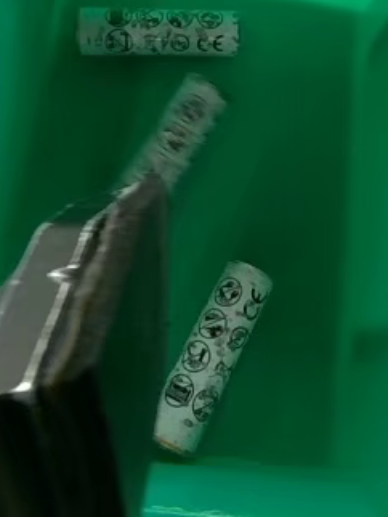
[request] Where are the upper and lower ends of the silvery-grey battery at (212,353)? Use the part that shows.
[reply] (252,266) and (169,449)
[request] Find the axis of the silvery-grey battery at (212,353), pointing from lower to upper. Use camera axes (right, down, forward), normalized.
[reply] (0.43, -0.88, 0.18)
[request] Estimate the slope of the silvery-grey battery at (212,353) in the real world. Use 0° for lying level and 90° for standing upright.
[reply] 1°.
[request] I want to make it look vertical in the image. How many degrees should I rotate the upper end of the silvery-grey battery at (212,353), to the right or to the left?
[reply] Turn it left by 24°.
